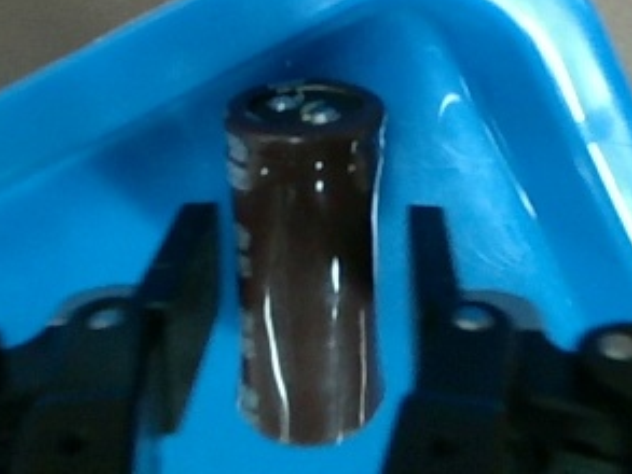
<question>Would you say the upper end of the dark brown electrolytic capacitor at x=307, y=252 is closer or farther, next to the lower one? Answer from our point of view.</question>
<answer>Closer.</answer>
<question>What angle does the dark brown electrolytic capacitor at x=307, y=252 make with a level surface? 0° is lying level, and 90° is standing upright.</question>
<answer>2 degrees.</answer>
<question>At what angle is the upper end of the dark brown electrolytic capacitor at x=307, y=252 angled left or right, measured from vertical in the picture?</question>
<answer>1 degree left.</answer>
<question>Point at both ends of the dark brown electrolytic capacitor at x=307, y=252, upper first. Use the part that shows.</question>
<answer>x=304, y=82 and x=310, y=444</answer>
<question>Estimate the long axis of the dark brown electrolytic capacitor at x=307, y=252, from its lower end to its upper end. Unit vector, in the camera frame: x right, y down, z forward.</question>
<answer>[-0.02, -0.88, -0.47]</answer>
